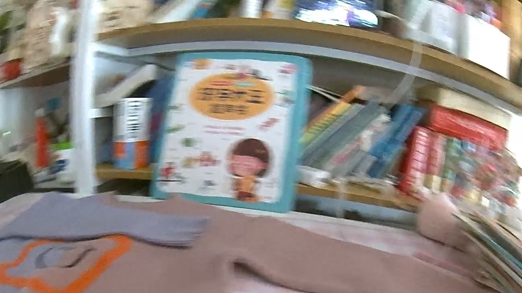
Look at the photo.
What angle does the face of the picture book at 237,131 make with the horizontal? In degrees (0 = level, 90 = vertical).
70 degrees
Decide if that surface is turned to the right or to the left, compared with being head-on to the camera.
left
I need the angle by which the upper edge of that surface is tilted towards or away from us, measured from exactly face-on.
away by 16 degrees
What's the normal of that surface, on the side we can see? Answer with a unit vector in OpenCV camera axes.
[-0.10, -0.22, -0.97]
